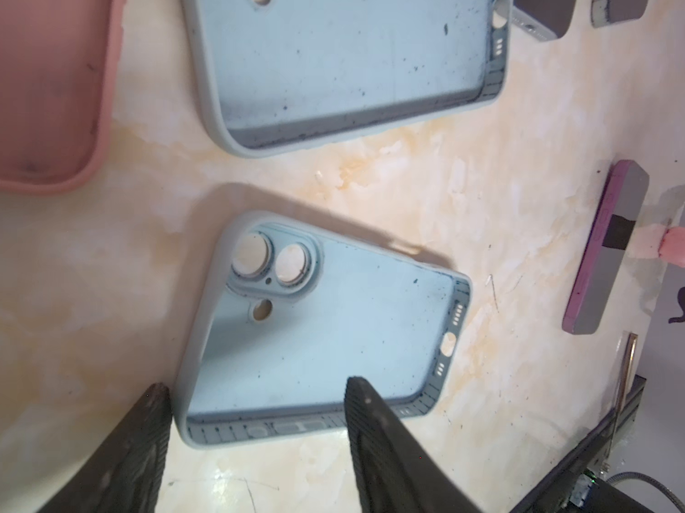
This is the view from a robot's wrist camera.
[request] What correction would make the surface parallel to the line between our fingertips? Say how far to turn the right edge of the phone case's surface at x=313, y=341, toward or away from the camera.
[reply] Turn it toward the camera by 27°
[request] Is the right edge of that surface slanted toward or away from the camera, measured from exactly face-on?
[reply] Away
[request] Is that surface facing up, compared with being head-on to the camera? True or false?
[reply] False
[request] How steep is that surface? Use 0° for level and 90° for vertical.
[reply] 1°
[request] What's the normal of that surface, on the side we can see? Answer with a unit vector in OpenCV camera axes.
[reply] [0.68, 0.25, -0.69]
